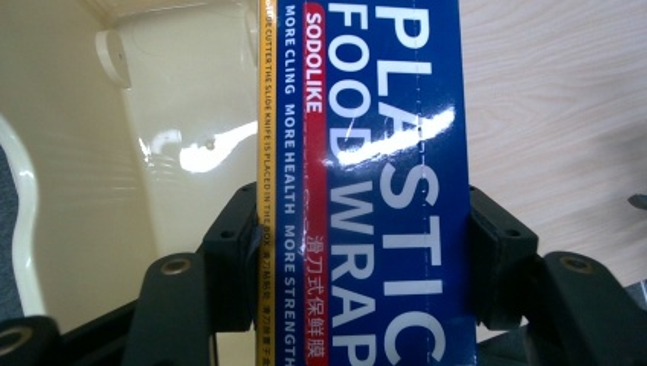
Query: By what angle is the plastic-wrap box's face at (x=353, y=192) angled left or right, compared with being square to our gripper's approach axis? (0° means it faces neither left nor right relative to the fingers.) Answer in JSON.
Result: {"direction": "right", "degrees": 2}
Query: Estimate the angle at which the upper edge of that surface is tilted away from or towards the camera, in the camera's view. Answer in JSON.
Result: {"direction": "away", "degrees": 4}
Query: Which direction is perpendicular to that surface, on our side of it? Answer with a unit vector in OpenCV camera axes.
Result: (0.03, -0.10, -0.99)
